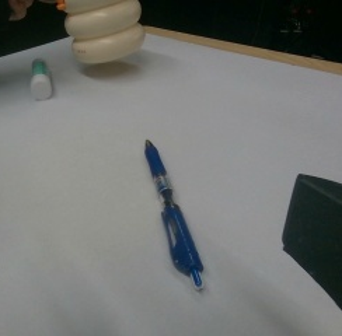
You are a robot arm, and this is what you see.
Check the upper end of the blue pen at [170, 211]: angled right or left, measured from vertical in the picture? left
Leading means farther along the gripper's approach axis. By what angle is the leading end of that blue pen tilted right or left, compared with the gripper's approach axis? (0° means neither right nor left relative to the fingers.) left by 3°
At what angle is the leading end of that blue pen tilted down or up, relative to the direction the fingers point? up by 20°
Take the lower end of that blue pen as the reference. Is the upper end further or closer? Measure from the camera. further
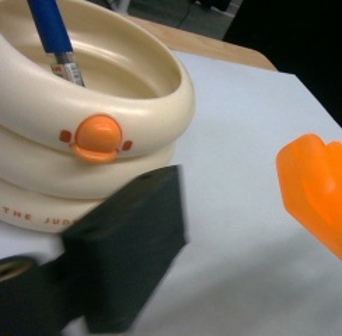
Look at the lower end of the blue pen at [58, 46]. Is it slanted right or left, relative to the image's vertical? right
